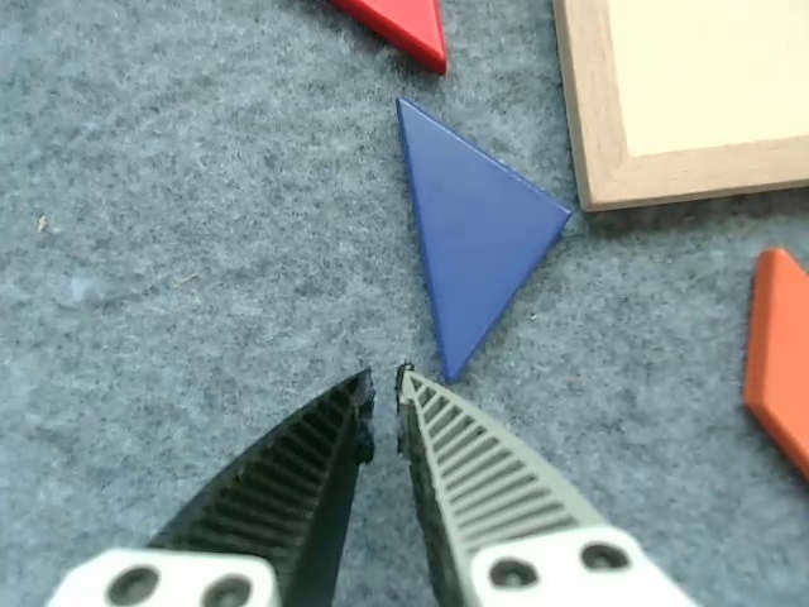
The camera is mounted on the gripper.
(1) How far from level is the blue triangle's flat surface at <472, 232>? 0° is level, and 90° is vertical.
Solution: 1°.
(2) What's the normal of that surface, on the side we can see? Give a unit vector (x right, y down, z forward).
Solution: x=-0.06, y=-0.04, z=-1.00
